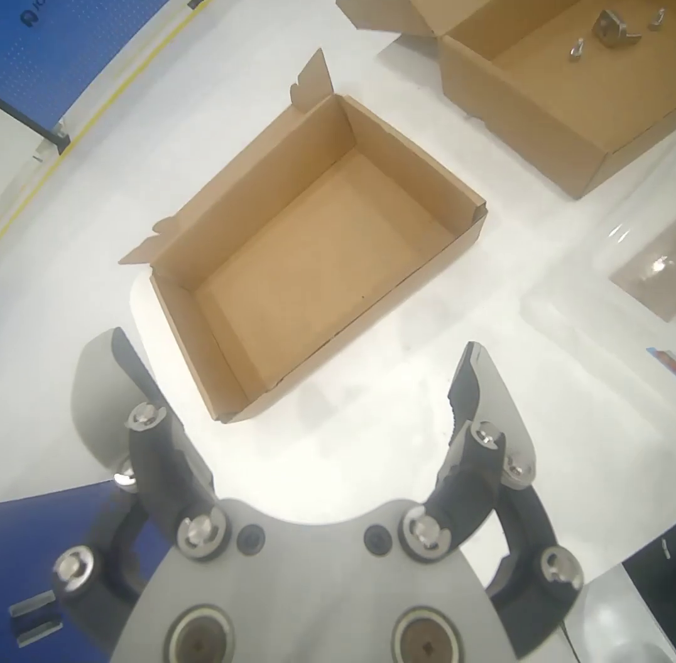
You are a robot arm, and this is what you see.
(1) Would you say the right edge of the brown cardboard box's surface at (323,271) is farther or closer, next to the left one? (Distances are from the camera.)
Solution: Closer.
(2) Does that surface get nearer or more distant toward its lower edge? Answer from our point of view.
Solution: Nearer.
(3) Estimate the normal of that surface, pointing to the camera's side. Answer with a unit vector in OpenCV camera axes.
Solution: [-0.30, -0.22, -0.93]
